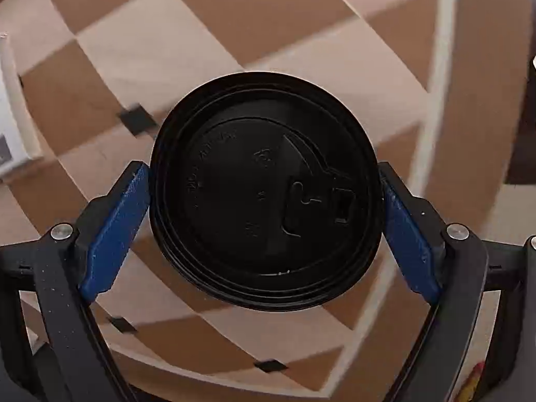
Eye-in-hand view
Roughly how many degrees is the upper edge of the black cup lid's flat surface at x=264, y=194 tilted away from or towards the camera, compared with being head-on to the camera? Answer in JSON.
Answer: {"direction": "towards", "degrees": 14}
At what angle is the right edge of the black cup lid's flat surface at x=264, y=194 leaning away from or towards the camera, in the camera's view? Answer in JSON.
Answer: {"direction": "towards", "degrees": 5}
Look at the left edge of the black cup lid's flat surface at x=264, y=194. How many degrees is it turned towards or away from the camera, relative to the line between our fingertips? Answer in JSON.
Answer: {"direction": "away", "degrees": 5}
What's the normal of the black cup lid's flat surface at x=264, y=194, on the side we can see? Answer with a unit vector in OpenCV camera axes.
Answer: x=-0.07, y=0.27, z=-0.96
